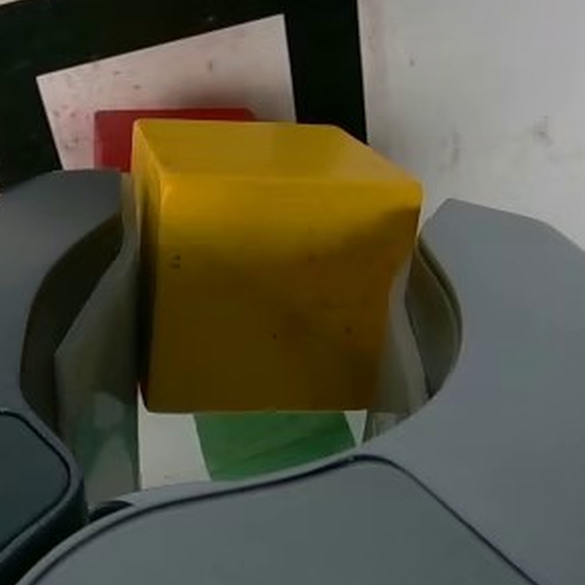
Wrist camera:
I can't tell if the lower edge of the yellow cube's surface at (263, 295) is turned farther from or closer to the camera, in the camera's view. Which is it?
farther from the camera

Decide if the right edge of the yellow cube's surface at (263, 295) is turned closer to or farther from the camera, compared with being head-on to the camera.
farther from the camera

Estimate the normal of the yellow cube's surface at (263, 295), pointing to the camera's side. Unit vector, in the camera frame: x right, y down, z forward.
[0.22, 0.36, -0.91]

